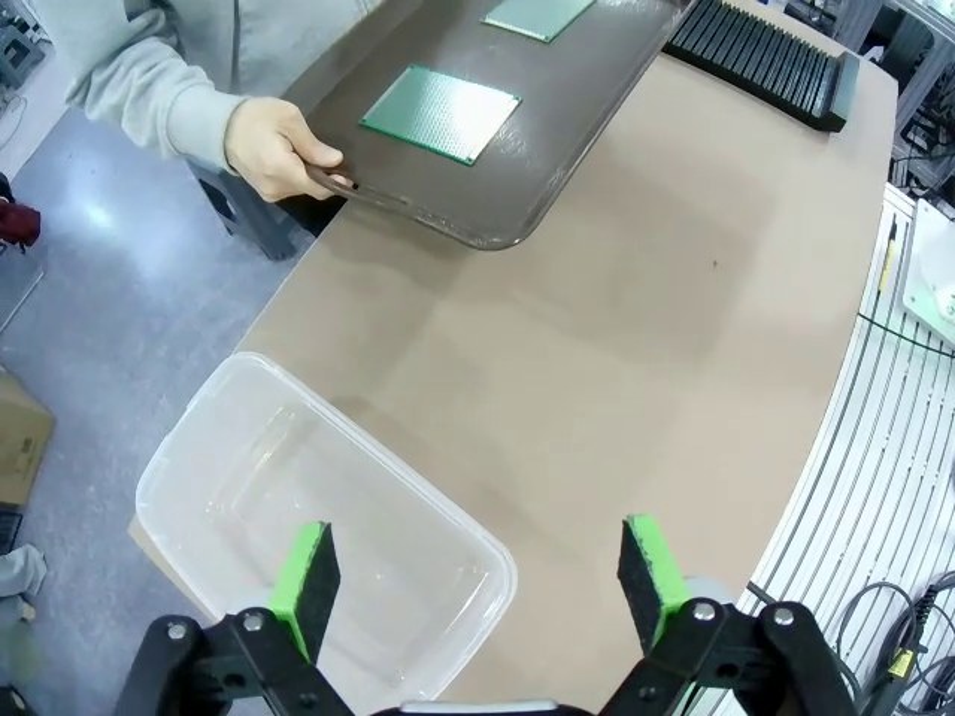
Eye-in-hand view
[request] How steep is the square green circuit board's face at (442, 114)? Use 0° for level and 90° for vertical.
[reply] 4 degrees
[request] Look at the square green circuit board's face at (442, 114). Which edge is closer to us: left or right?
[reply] the right edge
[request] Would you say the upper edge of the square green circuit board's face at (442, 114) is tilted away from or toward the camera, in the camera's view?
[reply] away from the camera
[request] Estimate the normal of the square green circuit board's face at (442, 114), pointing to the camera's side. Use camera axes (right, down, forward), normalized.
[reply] (-0.15, -0.32, -0.94)
